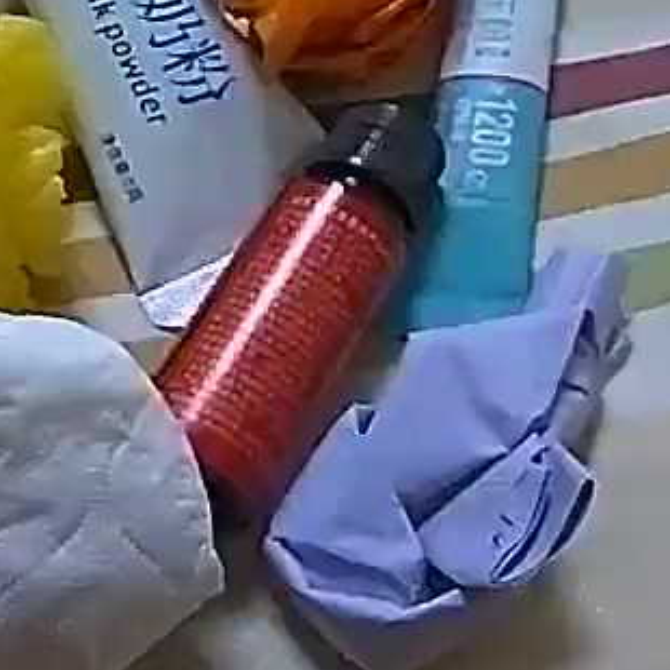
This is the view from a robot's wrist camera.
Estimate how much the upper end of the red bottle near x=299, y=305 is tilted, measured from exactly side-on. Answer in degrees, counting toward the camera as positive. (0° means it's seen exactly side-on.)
-26

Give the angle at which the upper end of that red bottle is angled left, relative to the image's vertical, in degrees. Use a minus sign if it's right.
-27

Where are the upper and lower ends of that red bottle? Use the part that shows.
x=397, y=106 and x=197, y=501

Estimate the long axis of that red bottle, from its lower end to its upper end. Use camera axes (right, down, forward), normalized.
x=0.38, y=-0.82, z=0.42

